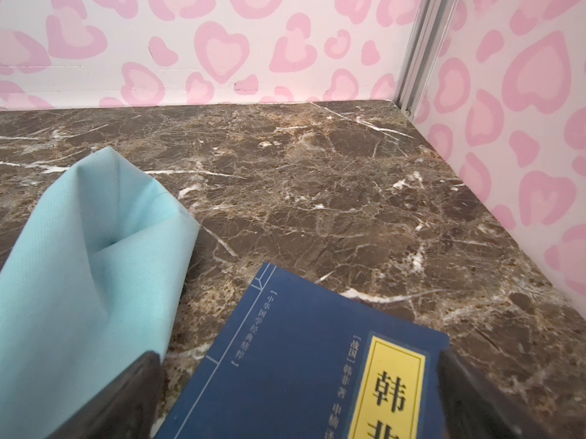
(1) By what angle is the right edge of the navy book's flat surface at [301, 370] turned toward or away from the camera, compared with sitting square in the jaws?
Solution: 1° away.
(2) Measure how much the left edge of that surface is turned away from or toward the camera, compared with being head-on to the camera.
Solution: 2° toward.
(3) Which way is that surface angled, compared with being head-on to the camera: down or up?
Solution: Up.
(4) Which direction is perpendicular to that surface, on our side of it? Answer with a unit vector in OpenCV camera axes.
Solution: (0.02, -0.61, -0.79)
